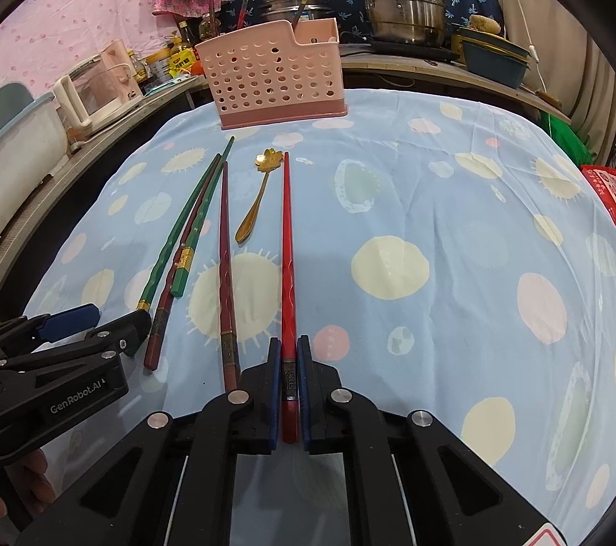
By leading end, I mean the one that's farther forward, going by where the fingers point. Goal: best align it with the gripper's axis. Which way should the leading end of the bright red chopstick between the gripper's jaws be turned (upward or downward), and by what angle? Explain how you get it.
Ends: upper (286, 152); lower (290, 443)
Axis, lower to upper (right, down, forward): [-0.06, -0.77, 0.64]
Fingers: [-0.07, -0.22, 0.97]
Result: turn it 37 deg down
